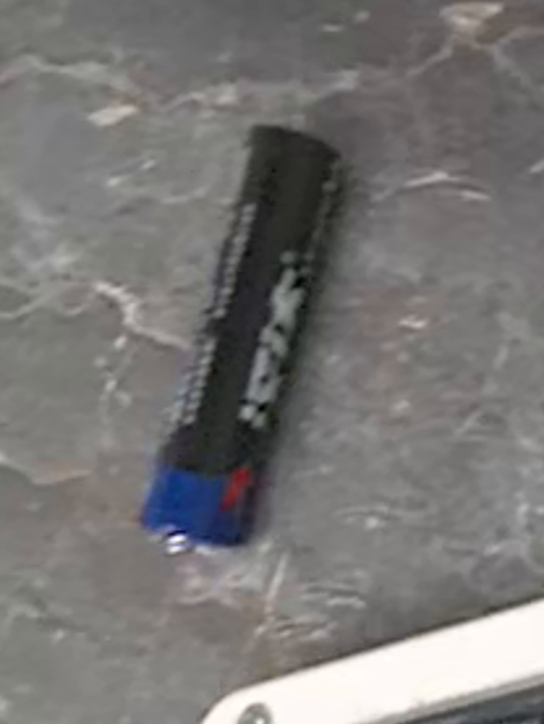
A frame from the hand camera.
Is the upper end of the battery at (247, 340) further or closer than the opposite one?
further
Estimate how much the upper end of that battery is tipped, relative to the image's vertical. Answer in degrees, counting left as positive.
-16
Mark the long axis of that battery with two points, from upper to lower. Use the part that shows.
(306, 134) and (187, 549)
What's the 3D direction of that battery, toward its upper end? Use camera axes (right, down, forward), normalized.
[0.27, -0.94, 0.22]
